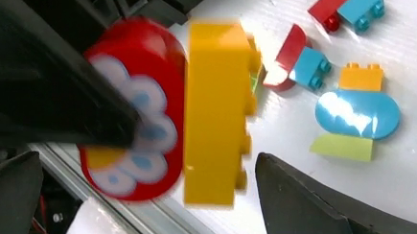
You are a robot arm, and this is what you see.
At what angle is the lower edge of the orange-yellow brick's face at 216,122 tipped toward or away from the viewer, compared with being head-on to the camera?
24° away.
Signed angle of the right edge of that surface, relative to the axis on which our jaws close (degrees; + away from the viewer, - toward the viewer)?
-4
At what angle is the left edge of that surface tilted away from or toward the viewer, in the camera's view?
3° toward.
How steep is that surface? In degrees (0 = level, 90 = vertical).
39°.
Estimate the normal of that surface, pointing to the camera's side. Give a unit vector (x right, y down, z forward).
[0.03, 0.40, -0.92]
